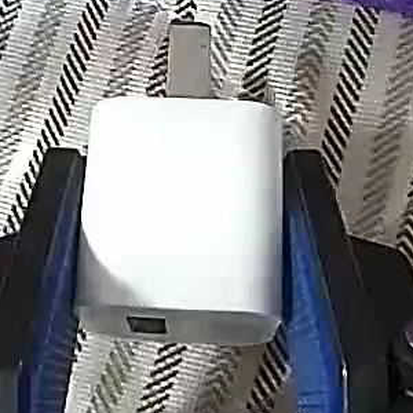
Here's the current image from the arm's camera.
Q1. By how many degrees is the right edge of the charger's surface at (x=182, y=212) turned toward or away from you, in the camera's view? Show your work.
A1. Normal (right, down, forward): (0.04, -0.28, -0.96)
Result: 1° away

